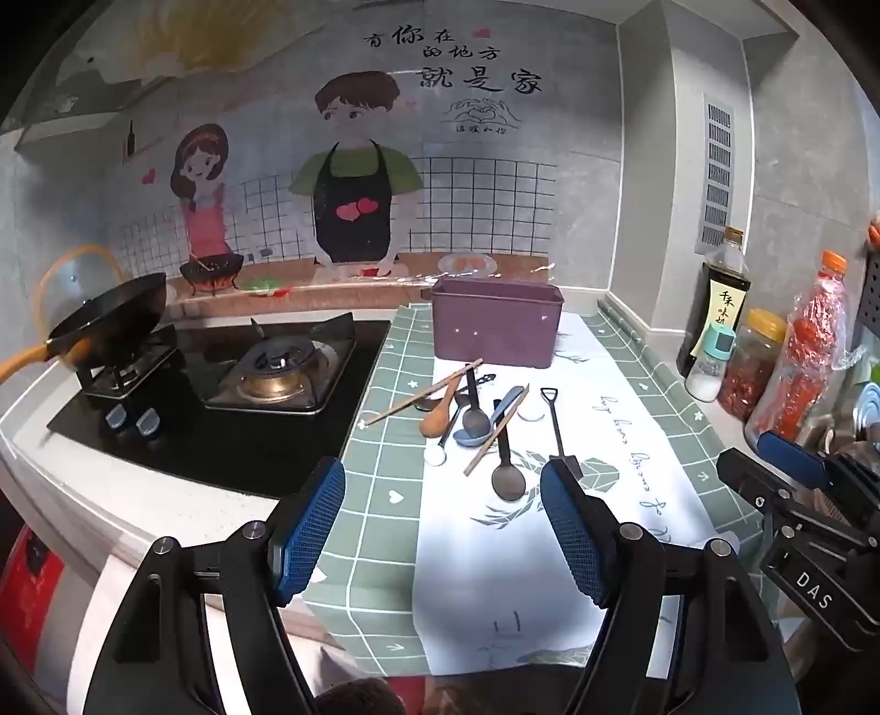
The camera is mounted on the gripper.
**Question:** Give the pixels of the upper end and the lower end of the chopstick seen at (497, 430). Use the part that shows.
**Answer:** (529, 385) and (465, 475)

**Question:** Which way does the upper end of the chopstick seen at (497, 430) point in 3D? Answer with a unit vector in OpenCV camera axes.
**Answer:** [0.53, -0.41, 0.74]

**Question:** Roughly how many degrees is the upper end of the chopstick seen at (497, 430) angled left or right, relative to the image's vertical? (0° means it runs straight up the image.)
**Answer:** right by 36 degrees

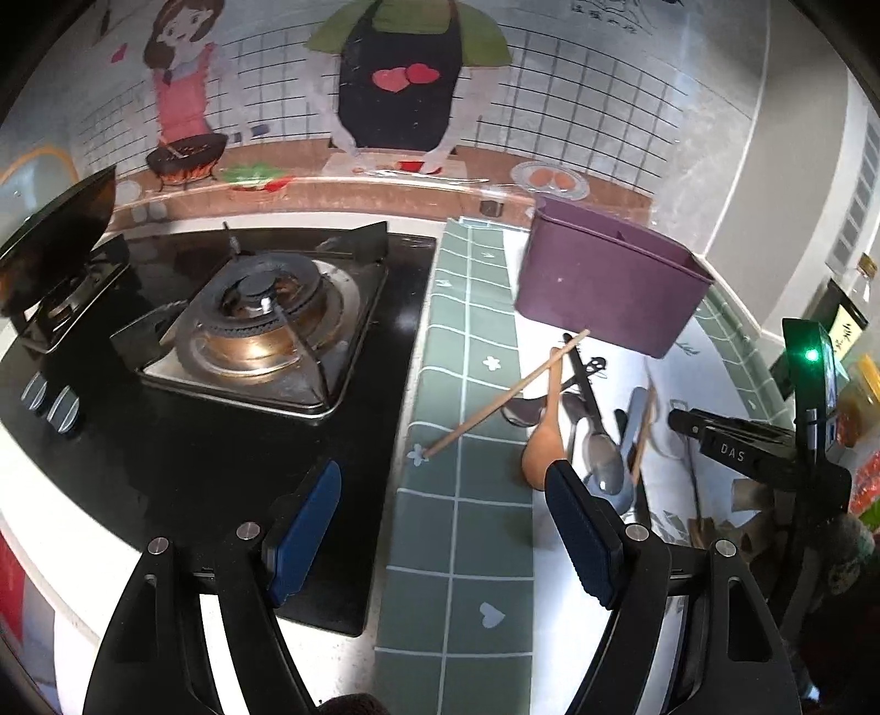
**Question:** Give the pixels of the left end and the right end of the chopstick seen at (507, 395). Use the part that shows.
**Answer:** (424, 457) and (589, 330)

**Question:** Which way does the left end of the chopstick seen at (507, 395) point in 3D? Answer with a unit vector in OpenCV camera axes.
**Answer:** [-0.73, 0.41, -0.54]

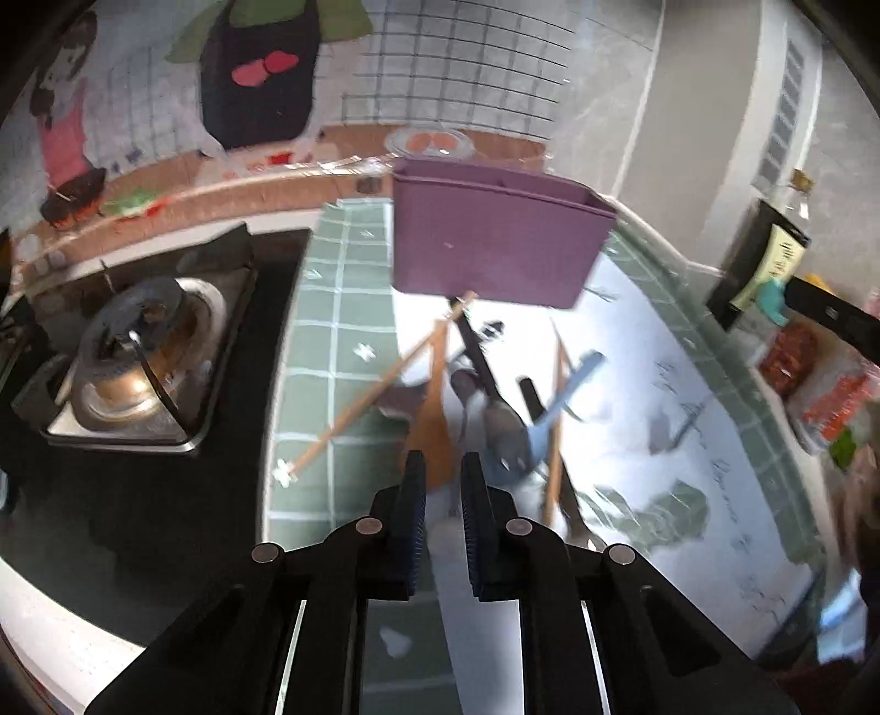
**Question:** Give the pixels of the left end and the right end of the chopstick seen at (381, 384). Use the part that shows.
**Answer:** (290, 475) and (476, 294)

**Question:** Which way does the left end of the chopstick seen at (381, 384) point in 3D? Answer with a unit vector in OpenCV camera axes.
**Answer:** [-0.54, 0.56, -0.63]

